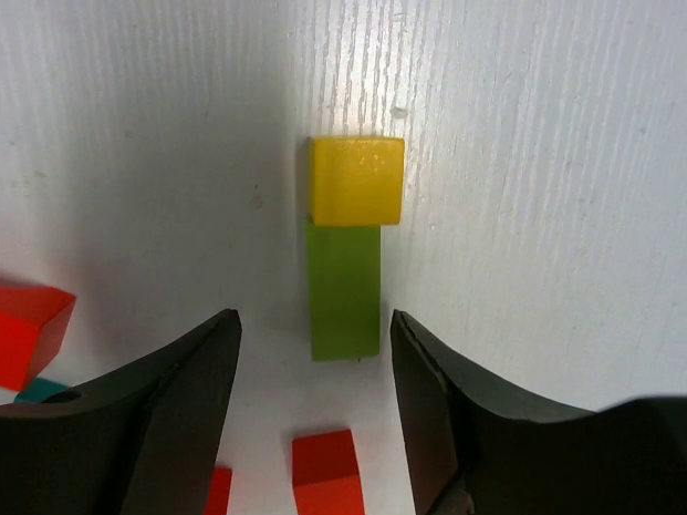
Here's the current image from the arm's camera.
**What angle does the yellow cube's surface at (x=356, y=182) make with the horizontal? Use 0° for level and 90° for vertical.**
1 degree

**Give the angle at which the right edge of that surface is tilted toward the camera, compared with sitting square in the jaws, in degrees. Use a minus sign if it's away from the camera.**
-6

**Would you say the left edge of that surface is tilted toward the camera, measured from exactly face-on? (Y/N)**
Y

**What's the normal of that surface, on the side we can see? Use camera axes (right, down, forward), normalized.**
(0.13, 0.29, -0.95)

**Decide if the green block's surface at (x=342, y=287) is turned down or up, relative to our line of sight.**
down

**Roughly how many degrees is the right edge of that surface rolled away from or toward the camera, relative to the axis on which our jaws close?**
9 degrees away from the camera

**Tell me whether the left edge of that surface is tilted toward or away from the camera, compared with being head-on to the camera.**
toward the camera

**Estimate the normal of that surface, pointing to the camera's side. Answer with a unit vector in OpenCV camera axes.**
(0.18, 0.33, -0.93)

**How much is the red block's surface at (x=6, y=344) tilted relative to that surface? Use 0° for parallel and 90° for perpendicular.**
2 degrees

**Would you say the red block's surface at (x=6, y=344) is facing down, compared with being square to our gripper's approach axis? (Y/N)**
N

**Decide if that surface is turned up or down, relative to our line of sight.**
down

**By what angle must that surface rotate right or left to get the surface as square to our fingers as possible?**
turn it 11 degrees left

